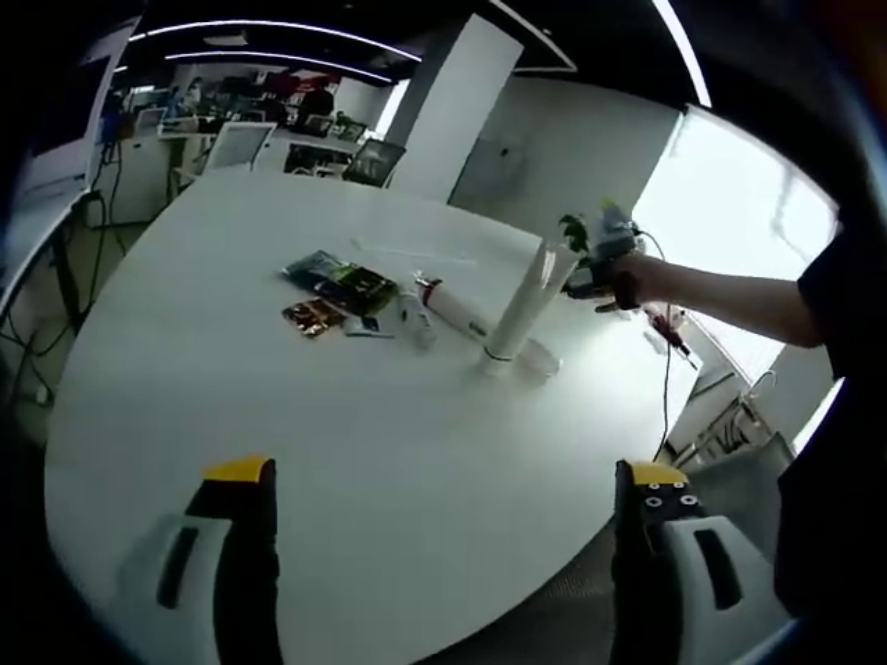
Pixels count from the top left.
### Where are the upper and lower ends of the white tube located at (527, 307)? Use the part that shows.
(564, 246) and (487, 367)

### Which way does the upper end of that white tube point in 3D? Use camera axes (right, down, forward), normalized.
(0.39, -0.76, -0.53)

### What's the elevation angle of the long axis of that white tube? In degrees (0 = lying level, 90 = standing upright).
89°.

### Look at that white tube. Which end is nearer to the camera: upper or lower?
Upper.

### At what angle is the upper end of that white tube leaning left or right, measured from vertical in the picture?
32° right.

